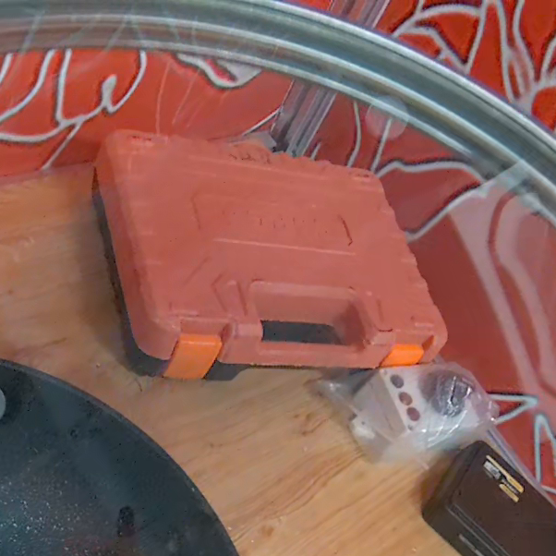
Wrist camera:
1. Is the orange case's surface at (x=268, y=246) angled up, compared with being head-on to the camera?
Yes
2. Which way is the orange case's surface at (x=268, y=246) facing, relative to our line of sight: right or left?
Right
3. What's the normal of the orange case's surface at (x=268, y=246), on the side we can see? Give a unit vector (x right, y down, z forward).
[0.45, -0.67, -0.59]
